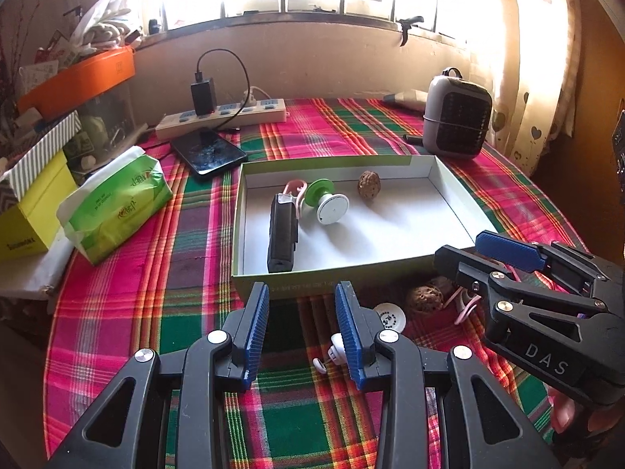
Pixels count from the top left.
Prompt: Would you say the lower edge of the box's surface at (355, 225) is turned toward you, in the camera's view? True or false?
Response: True.

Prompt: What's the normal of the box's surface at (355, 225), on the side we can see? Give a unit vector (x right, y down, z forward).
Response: (0.03, -0.66, -0.75)

